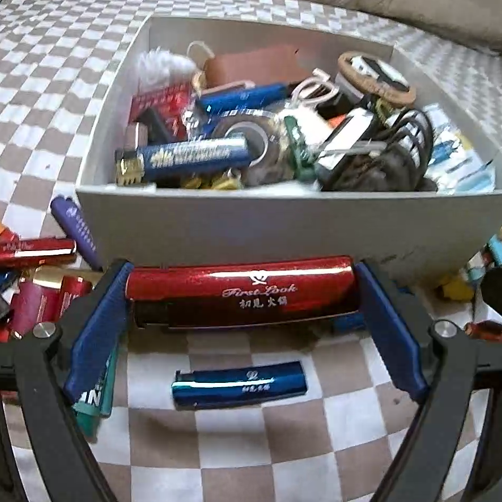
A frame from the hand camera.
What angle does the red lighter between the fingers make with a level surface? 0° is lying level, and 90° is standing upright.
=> 9 degrees
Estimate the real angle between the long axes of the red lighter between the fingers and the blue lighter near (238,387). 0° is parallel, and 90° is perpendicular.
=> 11 degrees
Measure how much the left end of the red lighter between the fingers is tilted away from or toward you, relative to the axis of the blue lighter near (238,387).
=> away from me by 11 degrees
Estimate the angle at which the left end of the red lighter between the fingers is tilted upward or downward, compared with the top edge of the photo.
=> downward by 4 degrees
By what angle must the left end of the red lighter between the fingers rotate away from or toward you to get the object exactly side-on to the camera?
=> turn it away from me by 1 degree
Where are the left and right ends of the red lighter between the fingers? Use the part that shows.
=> (125,299) and (356,284)
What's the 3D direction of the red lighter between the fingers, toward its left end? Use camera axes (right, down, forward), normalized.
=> [-1.00, 0.07, -0.05]
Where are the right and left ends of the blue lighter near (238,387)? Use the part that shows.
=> (305,376) and (171,392)
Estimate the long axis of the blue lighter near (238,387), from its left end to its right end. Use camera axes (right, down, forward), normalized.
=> [0.97, -0.05, 0.24]
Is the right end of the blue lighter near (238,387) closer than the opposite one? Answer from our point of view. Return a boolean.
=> false
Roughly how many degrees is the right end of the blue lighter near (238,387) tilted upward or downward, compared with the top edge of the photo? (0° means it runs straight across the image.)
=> upward by 7 degrees
